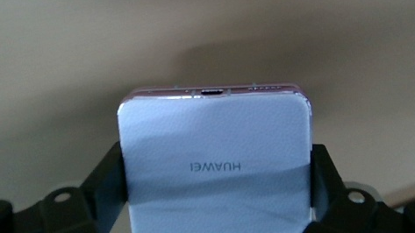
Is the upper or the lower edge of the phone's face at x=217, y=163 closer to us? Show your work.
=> Normal (right, down, forward): (-0.11, 0.40, -0.91)
Result: Upper.
